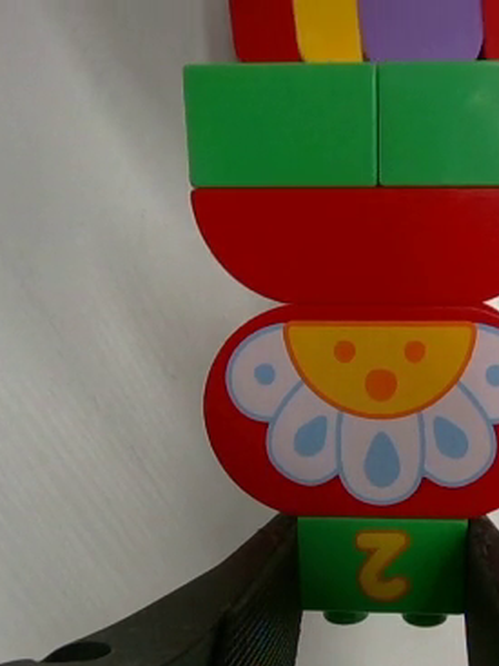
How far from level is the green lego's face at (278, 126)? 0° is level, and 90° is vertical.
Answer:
14 degrees
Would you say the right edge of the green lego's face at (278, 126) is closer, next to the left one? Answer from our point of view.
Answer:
yes
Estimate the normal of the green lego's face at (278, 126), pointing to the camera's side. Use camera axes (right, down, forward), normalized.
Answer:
[-0.28, 0.10, -0.95]
